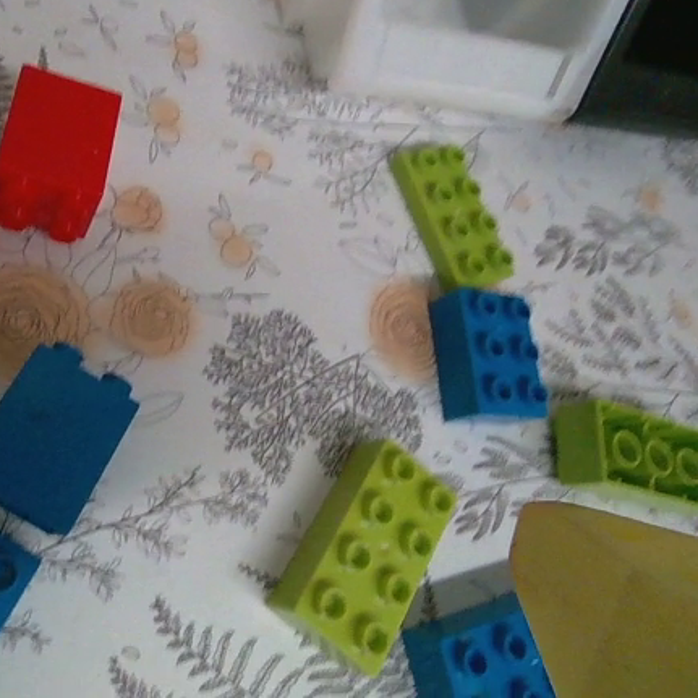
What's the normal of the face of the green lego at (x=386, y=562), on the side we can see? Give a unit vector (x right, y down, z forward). [0.52, -0.28, -0.80]
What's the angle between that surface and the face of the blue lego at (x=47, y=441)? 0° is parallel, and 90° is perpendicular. 0°
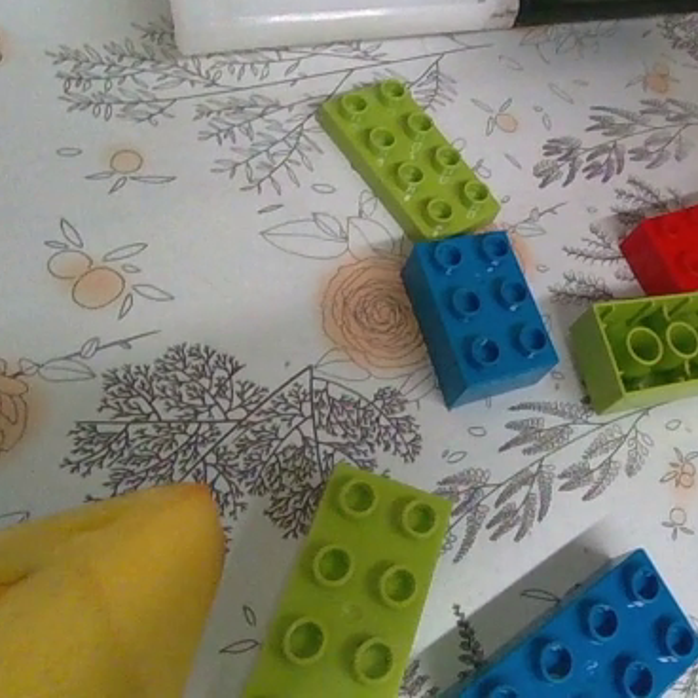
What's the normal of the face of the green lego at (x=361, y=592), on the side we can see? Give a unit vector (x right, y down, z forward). [0.16, -0.39, -0.91]
